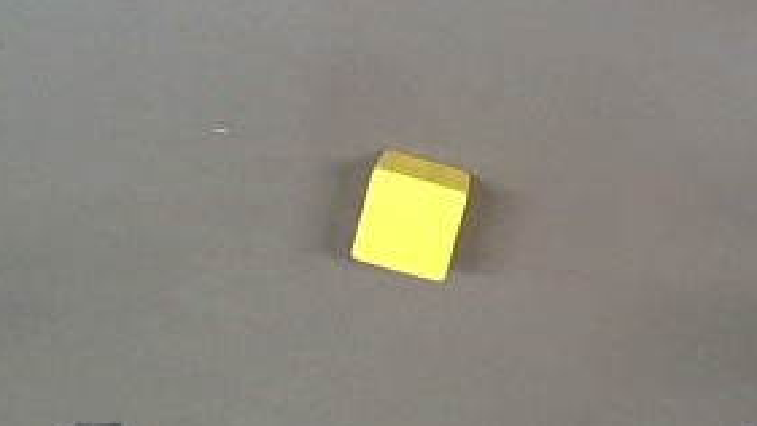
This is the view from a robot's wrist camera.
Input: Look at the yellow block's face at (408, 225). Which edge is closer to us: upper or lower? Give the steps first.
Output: Normal (right, down, forward): (-0.14, 0.24, -0.96)
Result: upper
